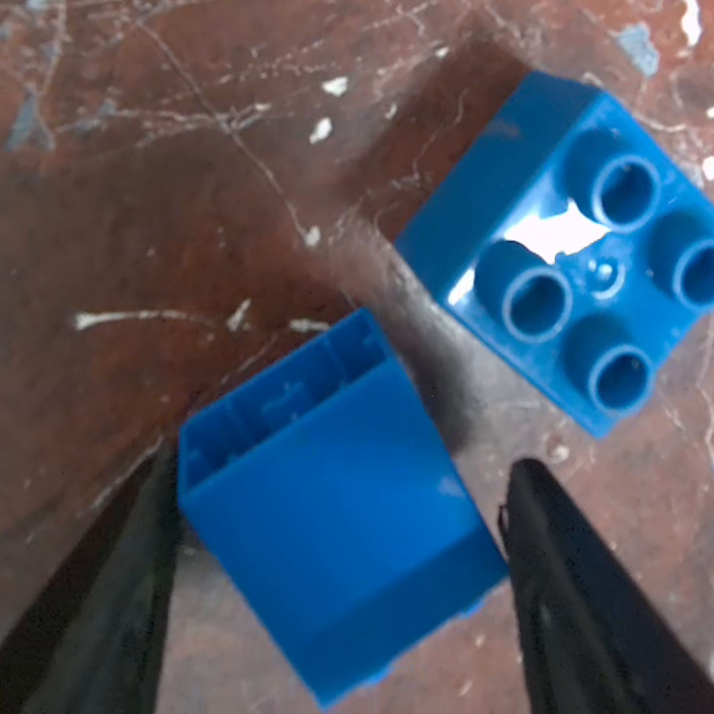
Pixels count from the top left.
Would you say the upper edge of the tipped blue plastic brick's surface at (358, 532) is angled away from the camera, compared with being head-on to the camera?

nope

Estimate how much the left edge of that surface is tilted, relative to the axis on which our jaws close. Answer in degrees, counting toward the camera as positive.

10

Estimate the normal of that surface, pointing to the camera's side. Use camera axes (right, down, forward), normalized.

[0.21, 0.47, -0.86]

